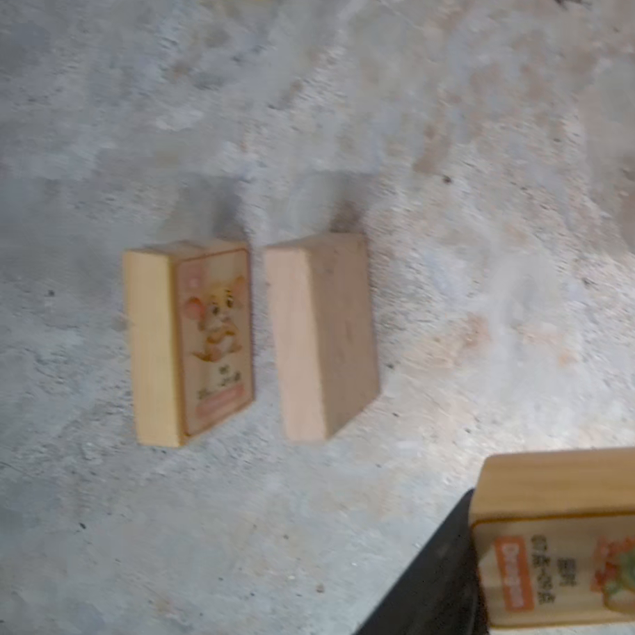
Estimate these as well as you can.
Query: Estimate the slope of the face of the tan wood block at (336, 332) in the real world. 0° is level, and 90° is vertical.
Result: 90 degrees.
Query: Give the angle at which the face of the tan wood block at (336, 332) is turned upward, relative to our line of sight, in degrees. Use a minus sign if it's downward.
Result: -7
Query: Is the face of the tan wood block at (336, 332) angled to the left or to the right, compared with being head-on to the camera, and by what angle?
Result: Right by 56 degrees.
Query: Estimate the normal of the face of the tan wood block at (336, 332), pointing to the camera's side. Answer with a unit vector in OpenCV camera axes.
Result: x=0.81, y=0.06, z=-0.59
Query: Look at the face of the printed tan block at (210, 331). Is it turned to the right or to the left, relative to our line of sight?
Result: Right.
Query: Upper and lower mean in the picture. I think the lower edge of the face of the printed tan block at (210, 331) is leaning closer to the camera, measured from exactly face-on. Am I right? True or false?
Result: False.
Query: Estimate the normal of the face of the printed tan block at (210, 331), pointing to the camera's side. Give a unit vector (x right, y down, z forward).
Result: x=0.82, y=0.14, z=-0.56
